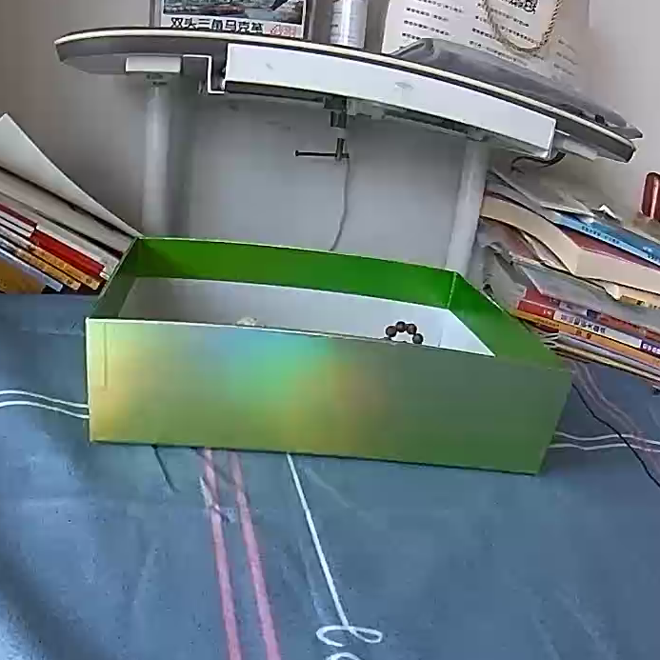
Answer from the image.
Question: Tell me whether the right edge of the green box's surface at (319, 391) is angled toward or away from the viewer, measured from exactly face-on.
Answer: Away.

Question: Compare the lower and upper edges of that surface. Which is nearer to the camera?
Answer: Upper.

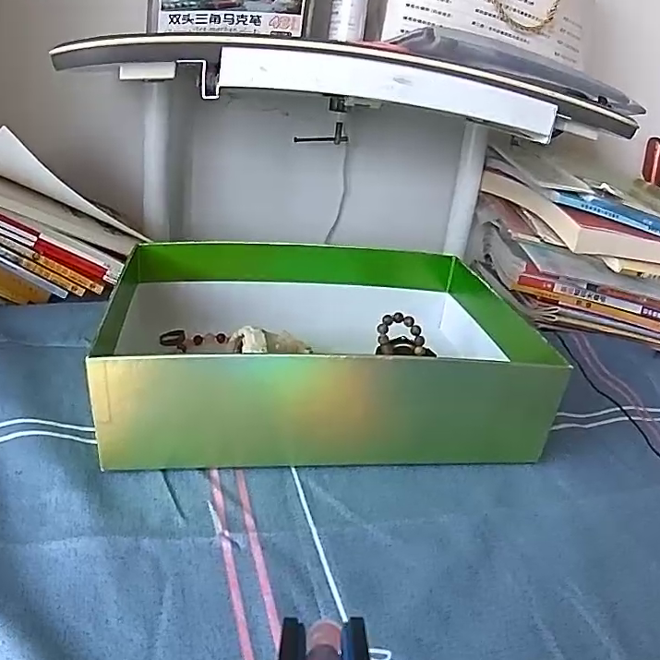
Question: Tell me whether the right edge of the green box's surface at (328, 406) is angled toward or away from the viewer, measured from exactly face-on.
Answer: Away.

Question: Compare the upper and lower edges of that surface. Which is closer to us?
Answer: Upper.

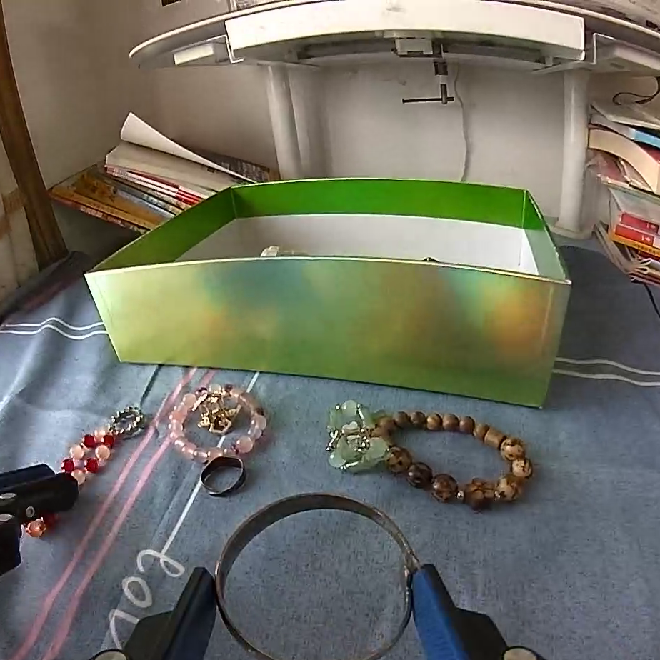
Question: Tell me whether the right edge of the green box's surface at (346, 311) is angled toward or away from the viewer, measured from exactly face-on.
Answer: Toward.

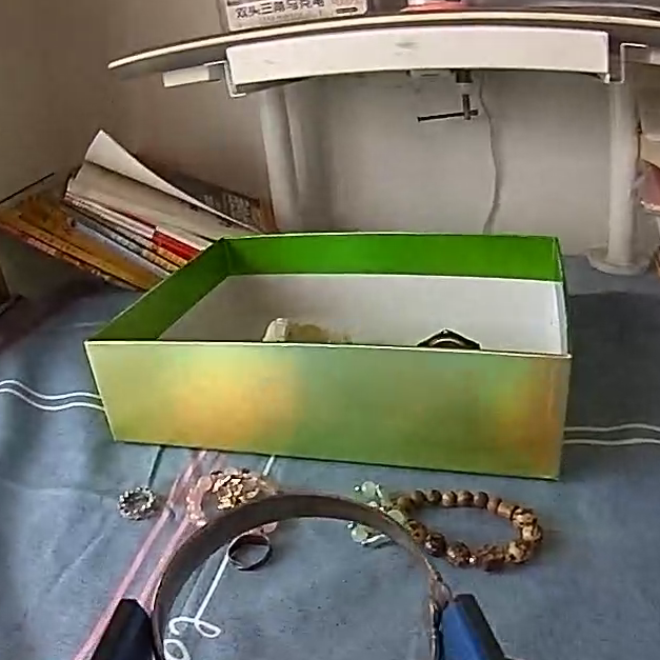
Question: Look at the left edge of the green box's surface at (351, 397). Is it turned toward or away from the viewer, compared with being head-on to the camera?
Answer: Away.

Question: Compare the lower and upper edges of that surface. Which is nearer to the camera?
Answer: Upper.

